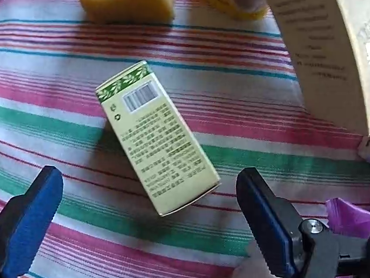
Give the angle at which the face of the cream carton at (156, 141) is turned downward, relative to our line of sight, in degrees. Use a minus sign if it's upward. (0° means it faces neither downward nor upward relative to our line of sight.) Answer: -14
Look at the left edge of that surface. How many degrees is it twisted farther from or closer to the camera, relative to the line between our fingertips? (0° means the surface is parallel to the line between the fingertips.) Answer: farther from the camera by 12°
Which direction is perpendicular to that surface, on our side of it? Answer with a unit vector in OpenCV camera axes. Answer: x=-0.08, y=-0.25, z=-0.97
